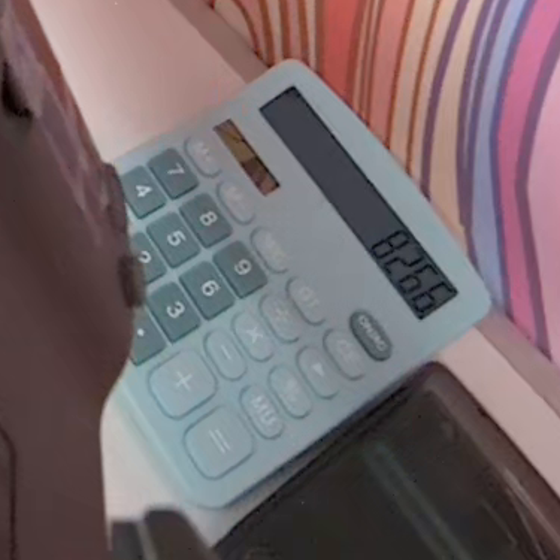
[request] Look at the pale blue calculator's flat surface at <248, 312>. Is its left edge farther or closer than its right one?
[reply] Closer.
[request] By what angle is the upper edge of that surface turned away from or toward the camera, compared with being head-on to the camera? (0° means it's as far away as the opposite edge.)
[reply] Away from the camera by 20 degrees.
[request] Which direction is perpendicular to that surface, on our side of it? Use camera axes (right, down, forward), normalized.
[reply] (0.39, -0.35, -0.85)
